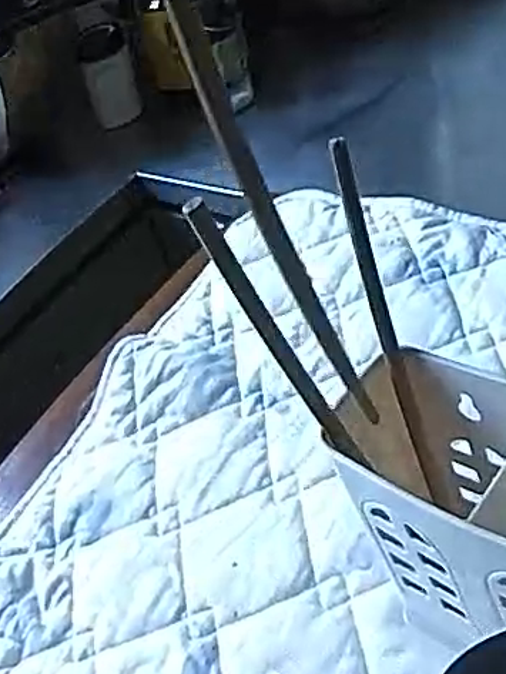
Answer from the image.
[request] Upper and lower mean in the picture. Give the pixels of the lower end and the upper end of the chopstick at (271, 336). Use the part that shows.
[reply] (360, 467) and (190, 201)
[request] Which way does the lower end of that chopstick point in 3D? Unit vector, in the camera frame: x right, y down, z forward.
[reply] x=0.49, y=0.72, z=0.50
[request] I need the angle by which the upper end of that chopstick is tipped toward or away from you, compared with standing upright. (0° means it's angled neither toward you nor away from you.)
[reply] 7° away
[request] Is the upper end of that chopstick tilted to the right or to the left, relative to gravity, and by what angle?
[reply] 9° left
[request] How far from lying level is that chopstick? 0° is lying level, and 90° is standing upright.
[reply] 78°
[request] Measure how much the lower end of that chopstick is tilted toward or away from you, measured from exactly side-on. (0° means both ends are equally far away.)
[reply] 32° away
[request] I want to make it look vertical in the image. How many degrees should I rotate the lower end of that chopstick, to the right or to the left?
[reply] turn it 33° left
